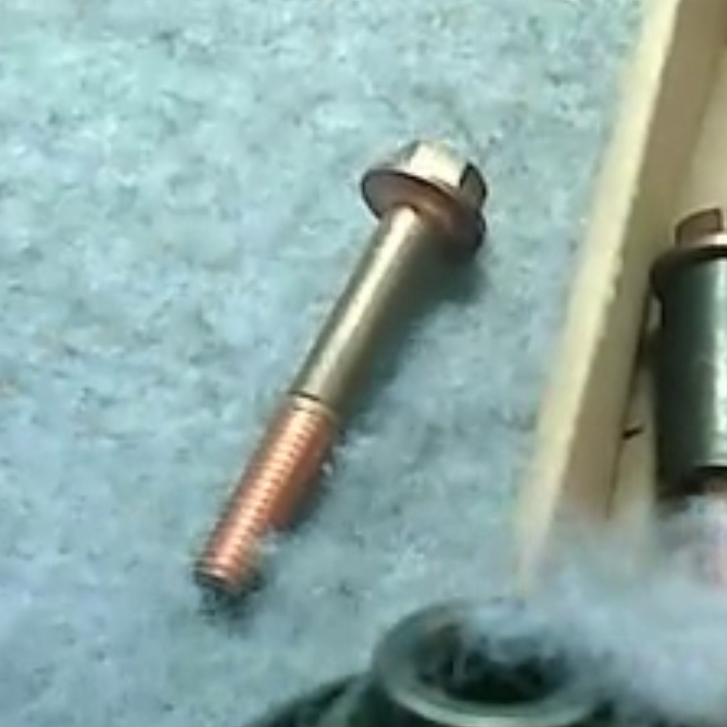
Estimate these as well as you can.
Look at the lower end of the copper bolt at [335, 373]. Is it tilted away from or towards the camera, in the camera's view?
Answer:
towards the camera
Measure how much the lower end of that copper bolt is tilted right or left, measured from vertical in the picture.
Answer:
left by 28 degrees
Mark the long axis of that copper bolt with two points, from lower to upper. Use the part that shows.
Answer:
[216, 594] and [453, 154]
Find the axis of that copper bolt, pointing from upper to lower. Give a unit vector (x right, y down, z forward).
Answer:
x=-0.43, y=0.82, z=-0.38
